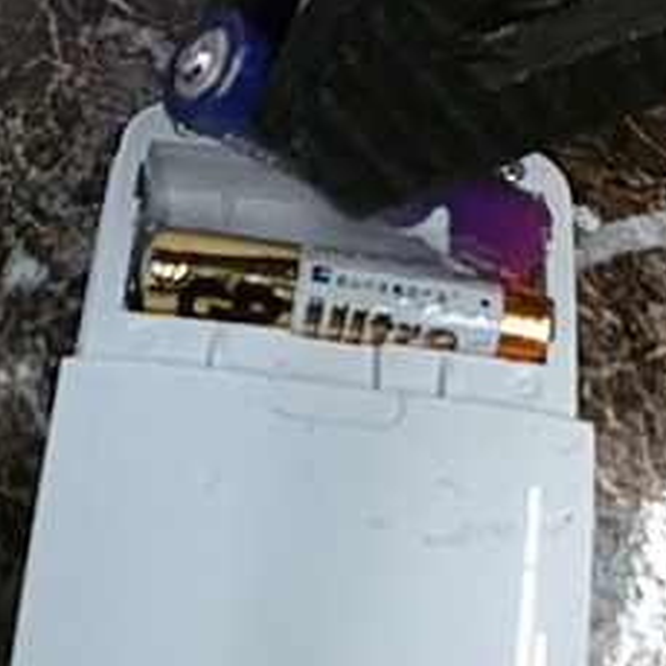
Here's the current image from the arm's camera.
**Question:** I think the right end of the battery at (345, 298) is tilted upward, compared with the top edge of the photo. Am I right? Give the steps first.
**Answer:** Ends: right (553, 337); left (136, 266)
Result: No.

